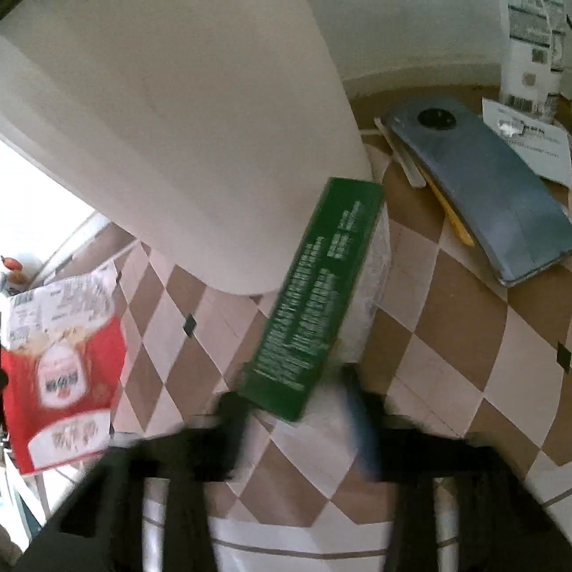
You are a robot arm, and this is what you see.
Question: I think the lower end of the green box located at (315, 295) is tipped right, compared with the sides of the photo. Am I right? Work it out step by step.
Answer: Ends: lower (267, 412); upper (361, 177)
Result: No.

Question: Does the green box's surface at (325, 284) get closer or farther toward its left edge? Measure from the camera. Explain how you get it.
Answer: Normal (right, down, forward): (-0.33, -0.32, -0.89)
Result: Farther.

